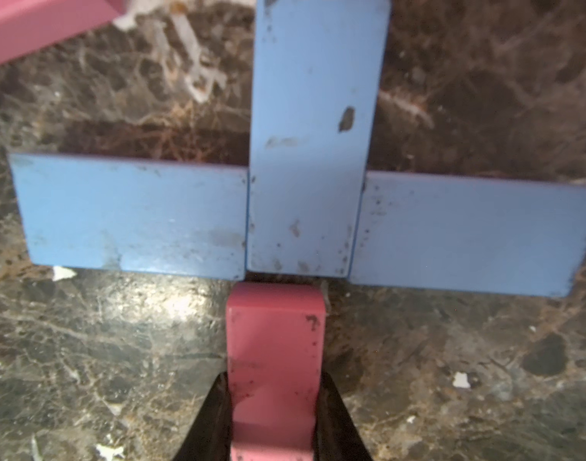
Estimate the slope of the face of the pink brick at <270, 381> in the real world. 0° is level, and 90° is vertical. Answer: 2°.
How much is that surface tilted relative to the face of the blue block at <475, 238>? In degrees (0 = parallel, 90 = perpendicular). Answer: 3°.
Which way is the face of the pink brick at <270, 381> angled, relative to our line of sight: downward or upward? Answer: Down.
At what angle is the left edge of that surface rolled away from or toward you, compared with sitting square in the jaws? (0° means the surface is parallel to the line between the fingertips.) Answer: 2° away.
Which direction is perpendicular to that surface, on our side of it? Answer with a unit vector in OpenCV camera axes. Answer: [0.05, 0.23, -0.97]
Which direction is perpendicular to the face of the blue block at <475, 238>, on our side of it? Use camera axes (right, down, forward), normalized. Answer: [0.06, 0.28, -0.96]
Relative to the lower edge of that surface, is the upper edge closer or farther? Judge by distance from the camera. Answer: Closer.
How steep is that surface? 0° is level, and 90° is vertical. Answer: 1°.
